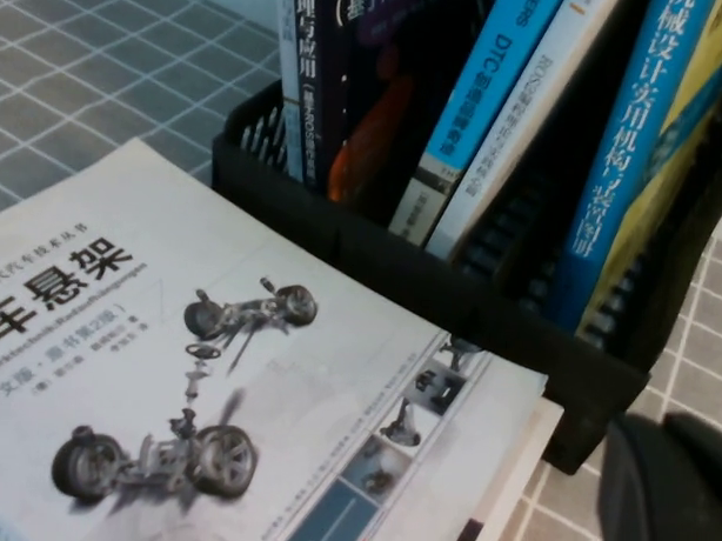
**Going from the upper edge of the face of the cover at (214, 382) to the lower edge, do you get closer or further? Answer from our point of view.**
Closer

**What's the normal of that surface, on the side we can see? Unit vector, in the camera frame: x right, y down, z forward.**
x=0.18, y=-0.68, z=-0.71

